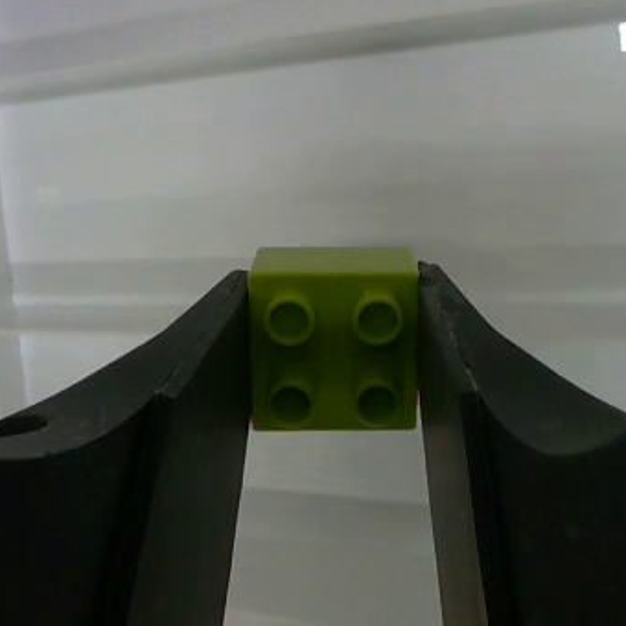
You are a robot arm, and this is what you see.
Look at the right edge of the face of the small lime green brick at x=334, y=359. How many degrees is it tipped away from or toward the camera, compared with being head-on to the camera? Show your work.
Normal (right, down, forward): x=-0.07, y=0.29, z=-0.95
Result: Toward by 2 degrees
